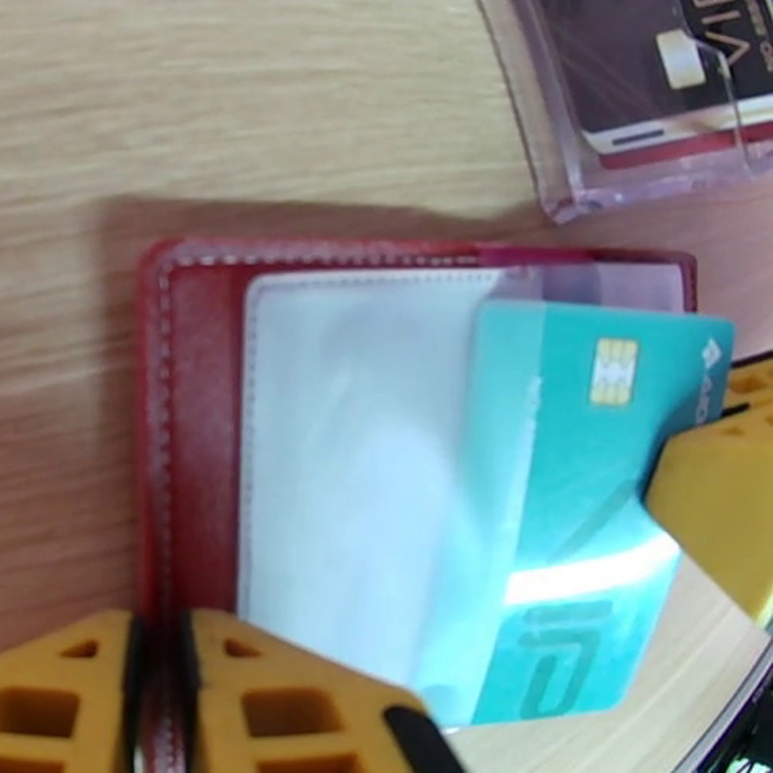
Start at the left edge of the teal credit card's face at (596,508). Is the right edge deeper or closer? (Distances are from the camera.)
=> Deeper
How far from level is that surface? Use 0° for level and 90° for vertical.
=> 30°
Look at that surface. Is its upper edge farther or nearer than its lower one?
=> Nearer
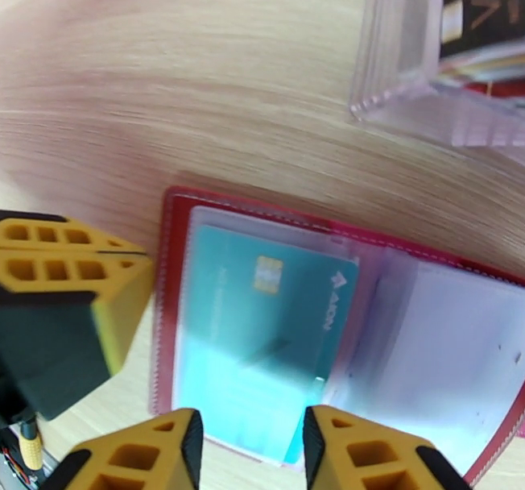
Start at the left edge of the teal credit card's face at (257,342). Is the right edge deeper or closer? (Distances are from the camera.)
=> Closer
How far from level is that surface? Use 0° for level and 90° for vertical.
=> 1°
